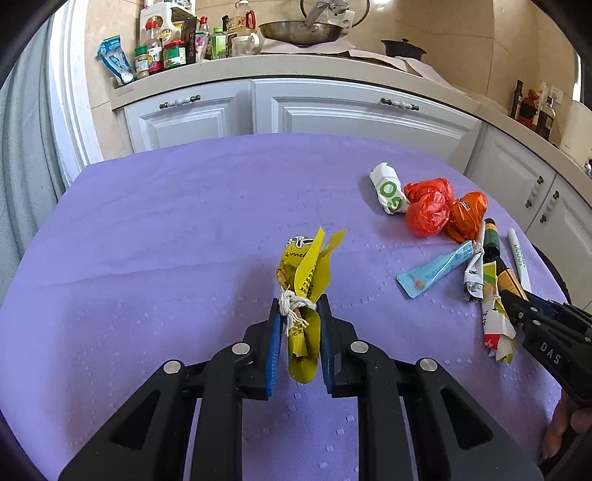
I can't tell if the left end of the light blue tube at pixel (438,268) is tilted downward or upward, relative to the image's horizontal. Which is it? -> down
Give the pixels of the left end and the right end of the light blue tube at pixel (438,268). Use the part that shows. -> (402,290) and (473,245)
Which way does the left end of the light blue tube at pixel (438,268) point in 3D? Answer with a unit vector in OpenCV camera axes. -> [-0.92, 0.38, -0.07]
